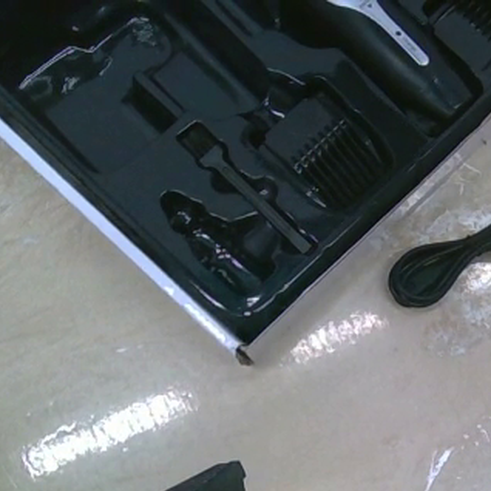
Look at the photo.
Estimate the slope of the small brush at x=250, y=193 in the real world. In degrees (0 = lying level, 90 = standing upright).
2°.
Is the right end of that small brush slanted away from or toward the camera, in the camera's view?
Toward.
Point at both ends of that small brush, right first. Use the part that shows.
x=308, y=251 and x=185, y=129
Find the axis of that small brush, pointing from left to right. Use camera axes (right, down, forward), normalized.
x=0.67, y=0.68, z=-0.31
